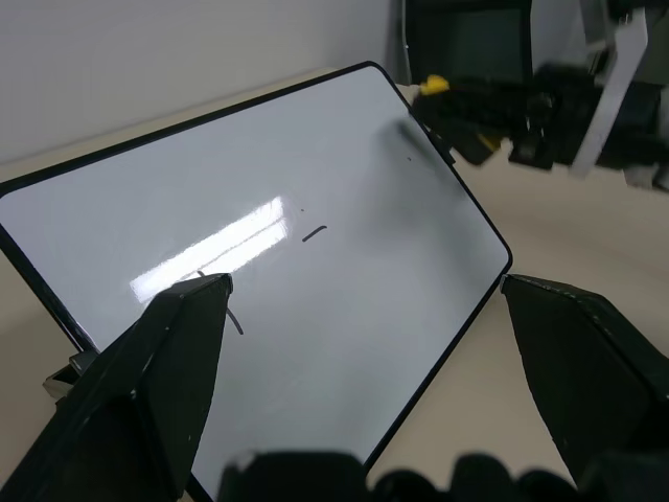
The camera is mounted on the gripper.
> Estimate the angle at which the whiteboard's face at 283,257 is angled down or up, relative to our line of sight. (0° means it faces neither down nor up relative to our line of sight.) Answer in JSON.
{"direction": "up", "degrees": 21}
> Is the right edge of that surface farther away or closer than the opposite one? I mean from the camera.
farther away
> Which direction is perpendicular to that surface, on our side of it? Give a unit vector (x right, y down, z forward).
[0.51, -0.34, -0.79]
